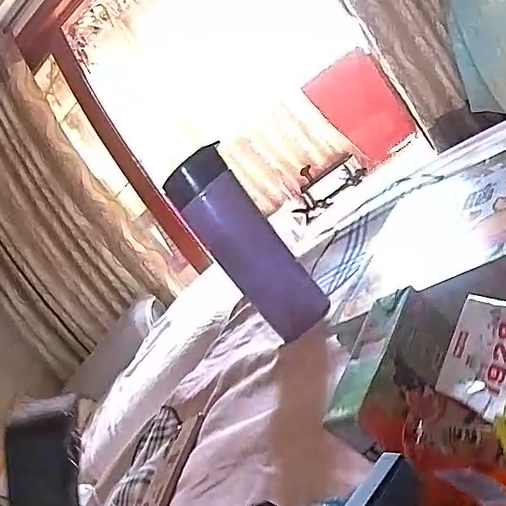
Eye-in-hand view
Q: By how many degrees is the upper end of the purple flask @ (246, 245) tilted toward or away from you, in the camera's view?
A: toward by 7 degrees
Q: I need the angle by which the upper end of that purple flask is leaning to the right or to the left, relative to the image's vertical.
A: left by 38 degrees
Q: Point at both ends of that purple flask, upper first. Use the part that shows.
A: (184, 161) and (314, 326)
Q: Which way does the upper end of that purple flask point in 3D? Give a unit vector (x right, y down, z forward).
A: (-0.66, -0.74, -0.13)
